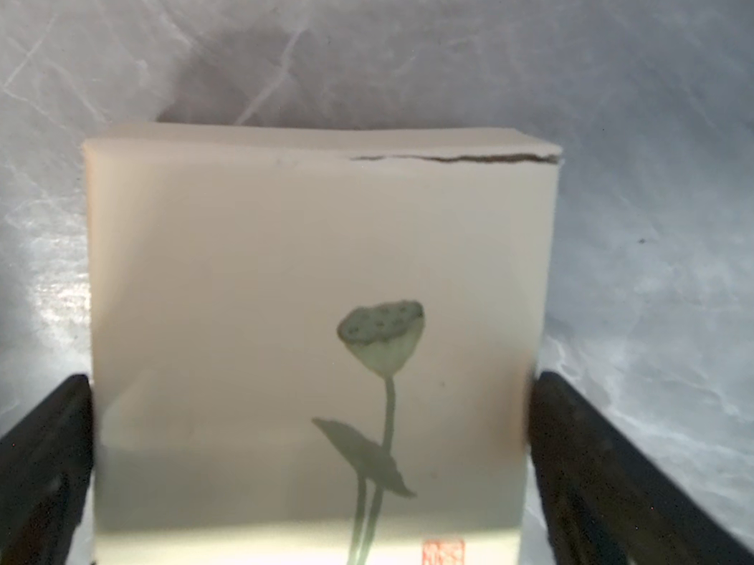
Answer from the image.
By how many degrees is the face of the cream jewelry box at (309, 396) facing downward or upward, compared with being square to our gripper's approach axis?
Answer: up by 18°
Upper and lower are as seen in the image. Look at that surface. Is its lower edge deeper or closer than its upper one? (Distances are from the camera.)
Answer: deeper
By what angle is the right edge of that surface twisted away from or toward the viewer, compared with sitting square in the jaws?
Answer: away by 3°
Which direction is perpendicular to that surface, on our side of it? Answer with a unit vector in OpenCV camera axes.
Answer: x=0.16, y=0.42, z=-0.89
